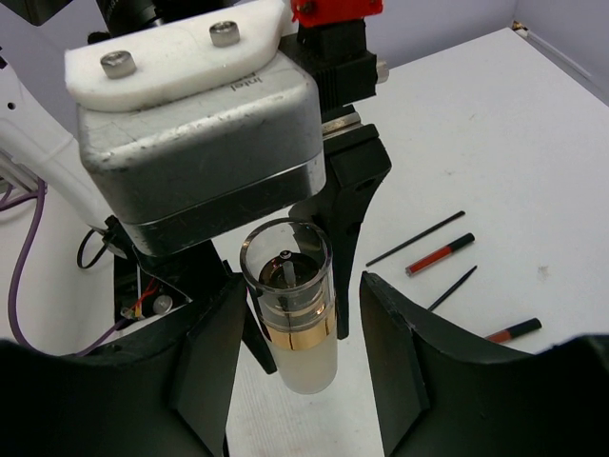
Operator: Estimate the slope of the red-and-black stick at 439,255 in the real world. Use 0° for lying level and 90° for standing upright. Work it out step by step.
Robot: Ends: right 473,235; left 406,273
Axis, left to right (right, down, forward): [0.88, -0.47, 0.09]
Up: [-0.17, -0.54, -0.83]
Result: 2 degrees.
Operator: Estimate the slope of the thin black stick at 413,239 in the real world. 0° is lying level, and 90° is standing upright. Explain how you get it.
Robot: Ends: left 366,265; right 464,211
Axis, right to left (right, down, forward): [-0.88, 0.46, -0.11]
Up: [-0.17, -0.54, -0.83]
Result: 0 degrees.
